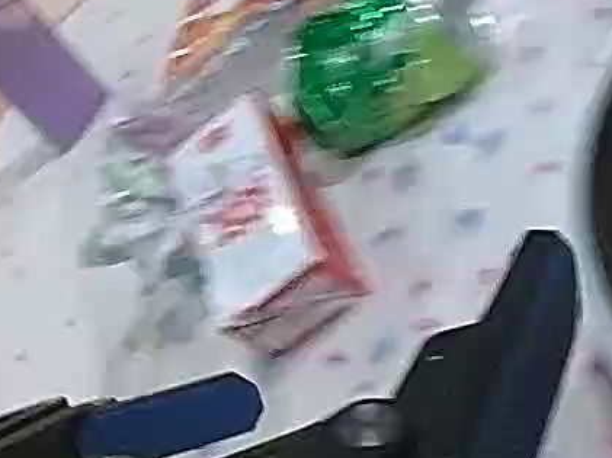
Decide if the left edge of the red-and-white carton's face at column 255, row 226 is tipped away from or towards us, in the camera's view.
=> away from us
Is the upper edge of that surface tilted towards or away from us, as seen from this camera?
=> away from us
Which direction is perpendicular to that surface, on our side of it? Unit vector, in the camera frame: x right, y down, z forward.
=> (-0.52, -0.42, -0.75)
